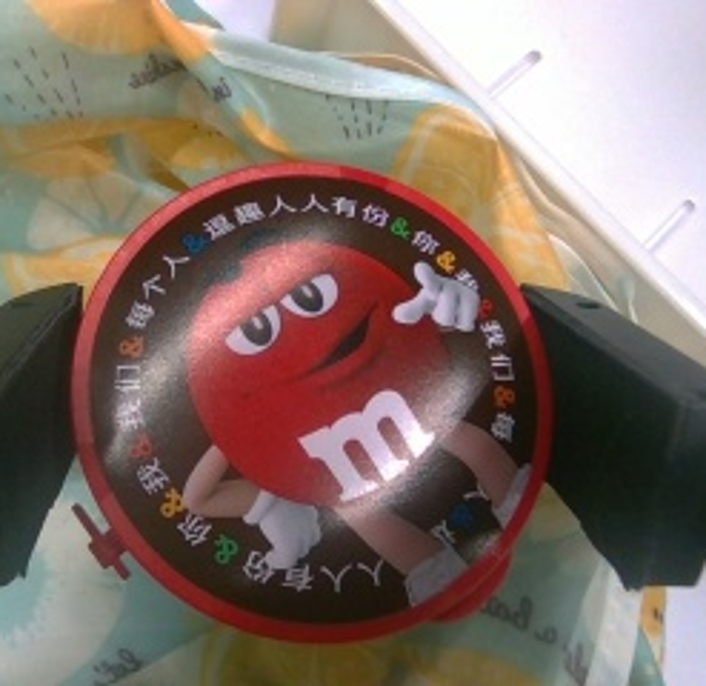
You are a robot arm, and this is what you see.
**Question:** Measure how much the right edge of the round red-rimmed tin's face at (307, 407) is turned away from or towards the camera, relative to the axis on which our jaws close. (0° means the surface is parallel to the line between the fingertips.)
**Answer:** 1° away

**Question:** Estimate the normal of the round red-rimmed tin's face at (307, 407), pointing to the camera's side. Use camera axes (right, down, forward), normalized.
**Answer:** (0.17, -0.21, -0.96)

